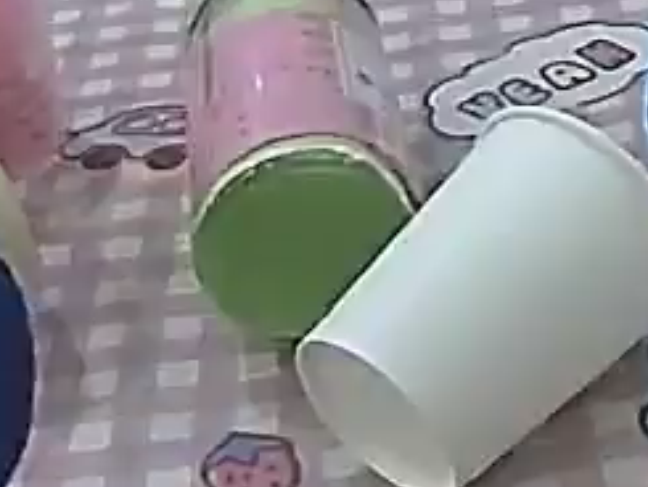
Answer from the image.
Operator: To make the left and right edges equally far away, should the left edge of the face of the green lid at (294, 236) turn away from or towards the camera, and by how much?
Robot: Turn it 3° away from the camera
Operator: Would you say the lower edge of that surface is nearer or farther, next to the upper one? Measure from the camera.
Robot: Farther
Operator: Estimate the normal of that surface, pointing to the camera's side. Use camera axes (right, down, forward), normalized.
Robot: (0.06, 0.48, -0.87)
